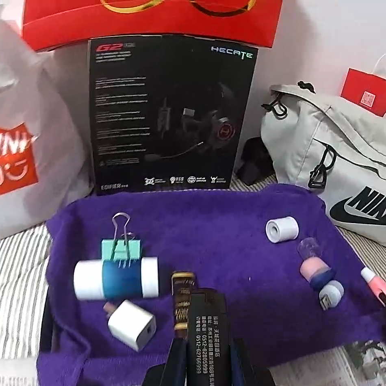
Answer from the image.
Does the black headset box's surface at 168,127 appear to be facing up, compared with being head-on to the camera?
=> No
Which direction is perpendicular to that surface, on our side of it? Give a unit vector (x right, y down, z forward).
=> x=0.22, y=0.51, z=-0.83
